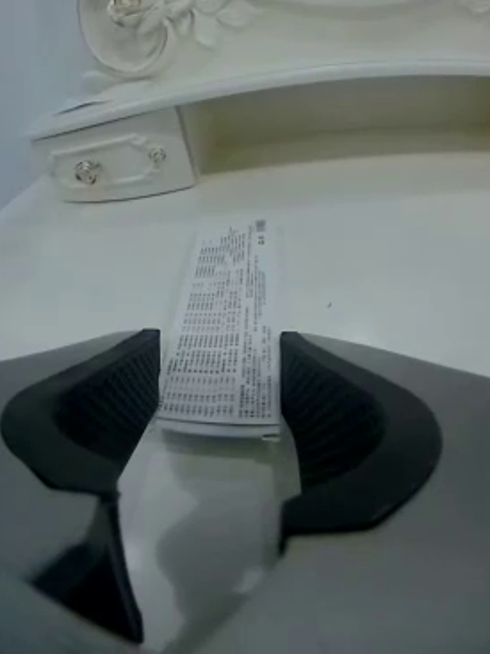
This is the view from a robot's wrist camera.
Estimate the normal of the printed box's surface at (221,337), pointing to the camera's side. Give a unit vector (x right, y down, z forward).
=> x=-0.15, y=-0.50, z=-0.85
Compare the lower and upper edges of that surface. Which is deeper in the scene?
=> the upper edge
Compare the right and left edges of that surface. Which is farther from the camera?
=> the left edge
